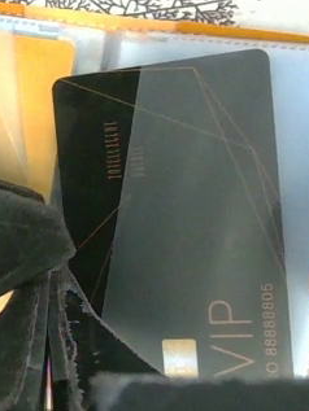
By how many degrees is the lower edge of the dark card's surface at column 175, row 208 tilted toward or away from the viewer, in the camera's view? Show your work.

Normal (right, down, forward): x=-0.04, y=0.04, z=-1.00
Result: Away by 2°.

